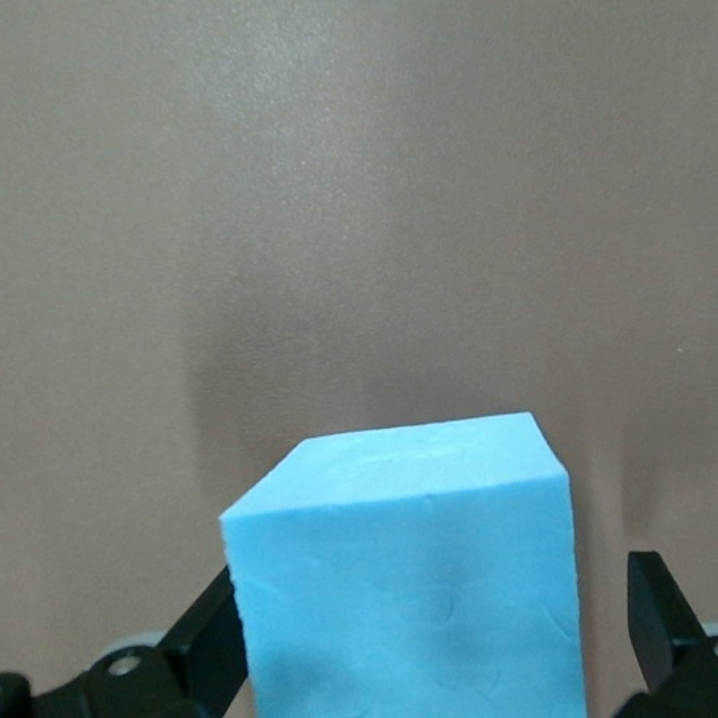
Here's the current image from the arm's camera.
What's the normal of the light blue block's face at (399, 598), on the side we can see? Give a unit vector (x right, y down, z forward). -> x=-0.17, y=0.12, z=-0.98
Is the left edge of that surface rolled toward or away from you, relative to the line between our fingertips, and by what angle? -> toward by 1 degree
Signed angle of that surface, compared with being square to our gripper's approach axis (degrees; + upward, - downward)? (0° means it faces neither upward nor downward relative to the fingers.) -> 2
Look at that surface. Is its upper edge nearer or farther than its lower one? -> nearer
